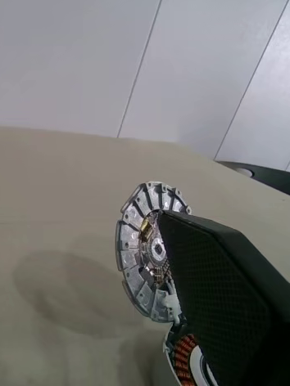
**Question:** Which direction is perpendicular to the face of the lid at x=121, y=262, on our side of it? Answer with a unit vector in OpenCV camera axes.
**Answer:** (0.80, -0.16, -0.58)

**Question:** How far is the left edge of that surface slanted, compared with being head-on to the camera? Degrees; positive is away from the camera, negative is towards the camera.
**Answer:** -49

